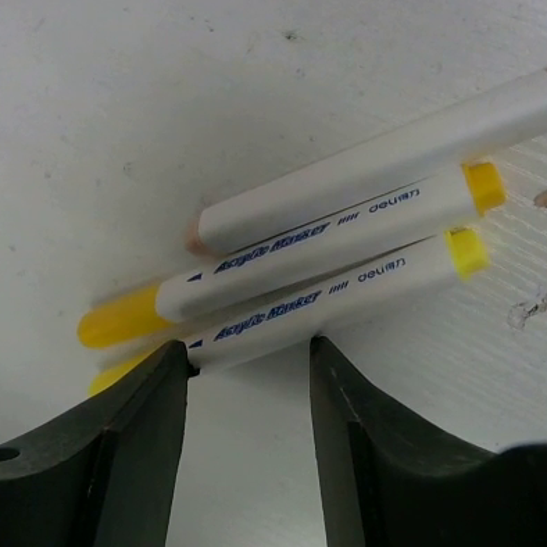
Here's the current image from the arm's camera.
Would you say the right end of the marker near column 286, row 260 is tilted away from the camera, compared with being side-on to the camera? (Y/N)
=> N
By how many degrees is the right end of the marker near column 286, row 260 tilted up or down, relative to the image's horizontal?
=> 21 degrees up
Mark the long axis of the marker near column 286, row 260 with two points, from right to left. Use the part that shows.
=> column 500, row 179 and column 79, row 339
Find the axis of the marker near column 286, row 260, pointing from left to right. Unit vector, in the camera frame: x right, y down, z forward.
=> x=0.88, y=-0.33, z=-0.33
